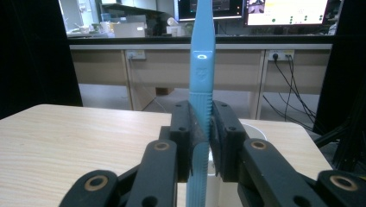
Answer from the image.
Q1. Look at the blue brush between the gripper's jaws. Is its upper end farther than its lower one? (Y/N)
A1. N

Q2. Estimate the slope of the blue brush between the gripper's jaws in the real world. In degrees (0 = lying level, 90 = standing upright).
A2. 76°

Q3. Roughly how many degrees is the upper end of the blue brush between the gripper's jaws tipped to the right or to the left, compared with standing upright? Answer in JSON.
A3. {"direction": "none", "degrees": 0}

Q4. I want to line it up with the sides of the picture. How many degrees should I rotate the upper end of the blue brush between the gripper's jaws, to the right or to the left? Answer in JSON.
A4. {"turn": "left", "degrees": 1}

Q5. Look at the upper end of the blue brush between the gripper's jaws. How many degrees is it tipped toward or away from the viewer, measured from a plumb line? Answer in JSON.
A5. {"direction": "away", "degrees": 14}

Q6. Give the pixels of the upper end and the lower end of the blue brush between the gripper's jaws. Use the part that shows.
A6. (204, 0) and (201, 206)

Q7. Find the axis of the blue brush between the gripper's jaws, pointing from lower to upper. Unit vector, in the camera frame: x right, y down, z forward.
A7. [0.00, -0.99, -0.16]

